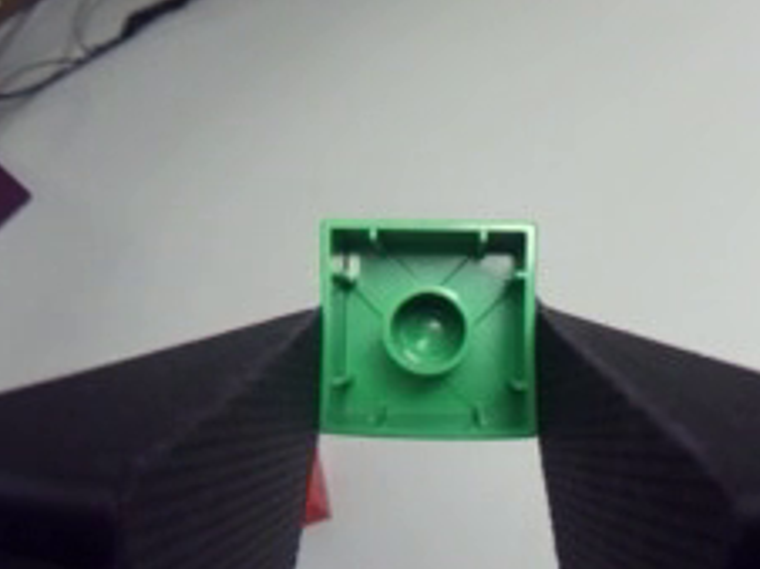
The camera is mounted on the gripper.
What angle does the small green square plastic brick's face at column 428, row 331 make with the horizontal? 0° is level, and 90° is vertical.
47°.
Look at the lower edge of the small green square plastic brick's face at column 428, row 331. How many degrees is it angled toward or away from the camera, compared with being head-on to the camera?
6° away.
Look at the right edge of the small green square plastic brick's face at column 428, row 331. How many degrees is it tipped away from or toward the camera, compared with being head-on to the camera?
4° toward.
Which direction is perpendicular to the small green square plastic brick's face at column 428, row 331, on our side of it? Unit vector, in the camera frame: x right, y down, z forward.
[-0.13, 0.04, -0.99]
